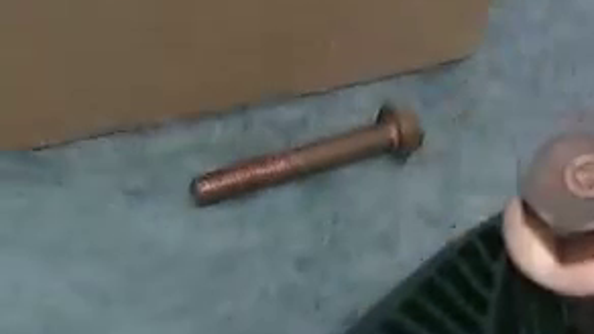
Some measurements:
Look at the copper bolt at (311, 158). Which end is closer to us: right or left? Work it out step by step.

Ends: left (191, 194); right (420, 125)
Axis, right to left (right, down, forward): (-0.91, 0.28, -0.32)
Result: left

